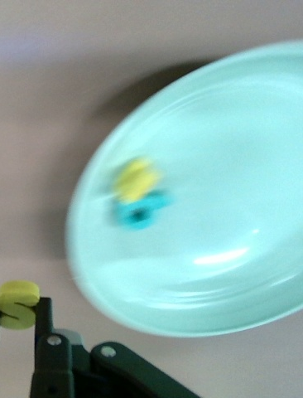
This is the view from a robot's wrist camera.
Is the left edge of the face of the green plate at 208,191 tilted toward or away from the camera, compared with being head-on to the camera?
Toward.
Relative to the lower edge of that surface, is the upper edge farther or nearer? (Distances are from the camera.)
Nearer.
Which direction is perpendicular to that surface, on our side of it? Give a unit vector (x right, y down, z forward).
(0.30, 0.50, -0.81)
